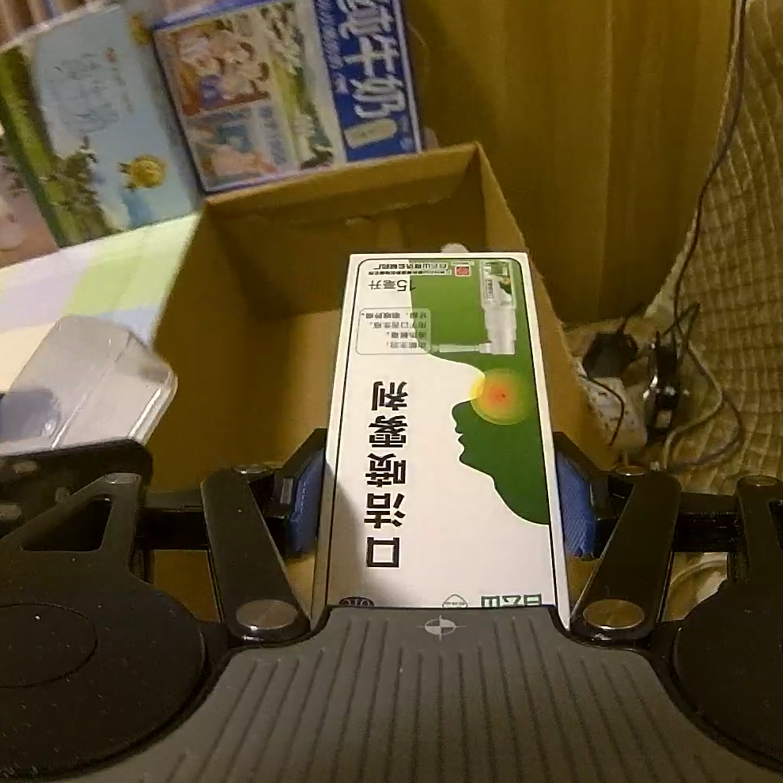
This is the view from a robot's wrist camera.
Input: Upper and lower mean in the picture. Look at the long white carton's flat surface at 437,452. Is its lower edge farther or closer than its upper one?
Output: Closer
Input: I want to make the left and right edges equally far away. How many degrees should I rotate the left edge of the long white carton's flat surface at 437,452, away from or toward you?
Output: 0 degrees
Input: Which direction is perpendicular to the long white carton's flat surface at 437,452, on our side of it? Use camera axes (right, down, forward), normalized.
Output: (-0.07, -0.56, -0.83)
